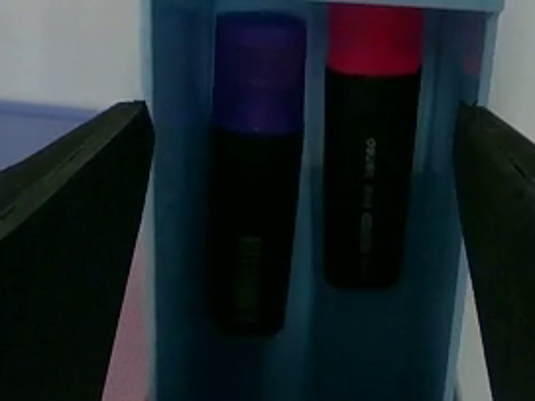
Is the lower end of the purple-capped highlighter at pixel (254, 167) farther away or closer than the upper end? Farther away
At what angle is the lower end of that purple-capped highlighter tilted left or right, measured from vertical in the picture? Left by 5°
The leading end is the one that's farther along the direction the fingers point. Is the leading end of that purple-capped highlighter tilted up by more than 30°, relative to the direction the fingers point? Yes
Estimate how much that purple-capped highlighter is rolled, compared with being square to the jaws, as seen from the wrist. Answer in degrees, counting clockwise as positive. 8
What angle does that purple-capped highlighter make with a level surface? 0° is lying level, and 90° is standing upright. 8°
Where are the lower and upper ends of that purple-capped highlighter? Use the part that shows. (241, 334) and (266, 12)
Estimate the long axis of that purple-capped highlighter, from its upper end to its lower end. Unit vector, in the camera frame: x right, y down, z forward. (-0.07, 0.92, 0.39)
